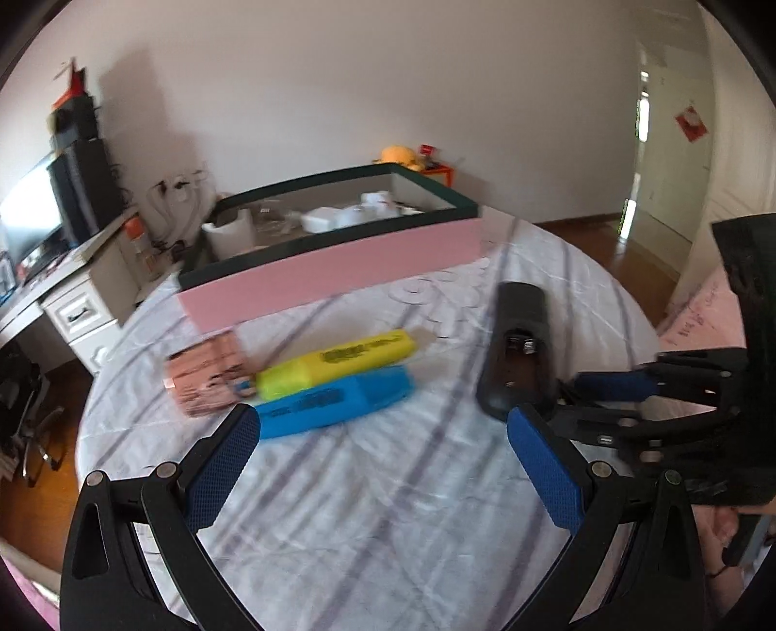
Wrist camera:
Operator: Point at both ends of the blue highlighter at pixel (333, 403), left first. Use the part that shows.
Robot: (255, 426) and (411, 377)
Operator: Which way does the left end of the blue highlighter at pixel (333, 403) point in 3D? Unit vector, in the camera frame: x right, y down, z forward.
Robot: [-0.94, 0.29, -0.20]
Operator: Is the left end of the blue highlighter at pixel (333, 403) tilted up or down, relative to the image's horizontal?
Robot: Down
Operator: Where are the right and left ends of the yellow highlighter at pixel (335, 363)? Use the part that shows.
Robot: (414, 337) and (255, 388)
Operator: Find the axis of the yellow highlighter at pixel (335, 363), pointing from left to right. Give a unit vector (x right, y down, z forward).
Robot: [0.90, -0.27, 0.34]
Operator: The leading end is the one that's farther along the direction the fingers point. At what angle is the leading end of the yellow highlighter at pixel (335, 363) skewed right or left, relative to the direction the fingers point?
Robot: Right by 68°
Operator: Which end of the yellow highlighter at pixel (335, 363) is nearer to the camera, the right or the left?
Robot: The left end
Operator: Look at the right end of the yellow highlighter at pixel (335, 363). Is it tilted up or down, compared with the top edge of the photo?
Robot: Up
